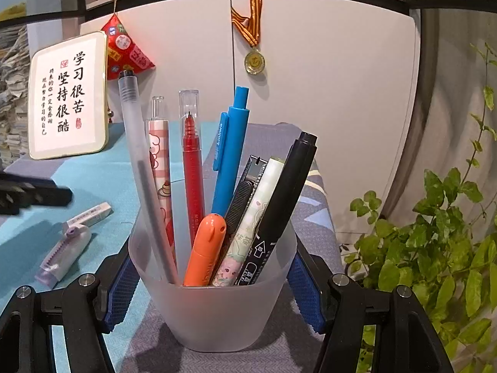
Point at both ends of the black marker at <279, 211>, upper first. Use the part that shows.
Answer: <309, 133> and <242, 287>
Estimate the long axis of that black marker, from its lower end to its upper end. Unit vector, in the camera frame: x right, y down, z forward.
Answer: x=0.34, y=-0.90, z=-0.28
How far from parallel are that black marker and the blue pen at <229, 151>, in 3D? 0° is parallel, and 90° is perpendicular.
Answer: 10°
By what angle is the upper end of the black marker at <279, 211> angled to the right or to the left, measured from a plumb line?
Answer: to the right by 16°
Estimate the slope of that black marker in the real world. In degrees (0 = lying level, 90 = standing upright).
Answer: 65°
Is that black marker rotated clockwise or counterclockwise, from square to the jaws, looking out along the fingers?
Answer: clockwise
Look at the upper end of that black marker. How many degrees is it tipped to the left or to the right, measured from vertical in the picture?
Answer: to the right by 24°
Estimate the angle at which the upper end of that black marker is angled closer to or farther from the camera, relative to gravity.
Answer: farther from the camera by 20°
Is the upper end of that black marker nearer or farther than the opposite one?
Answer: nearer
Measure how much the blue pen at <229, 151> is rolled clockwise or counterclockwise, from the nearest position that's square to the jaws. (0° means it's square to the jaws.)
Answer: clockwise by 7°
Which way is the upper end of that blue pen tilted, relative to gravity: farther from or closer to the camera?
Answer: farther from the camera
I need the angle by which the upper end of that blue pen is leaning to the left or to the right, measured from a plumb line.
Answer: to the right by 10°
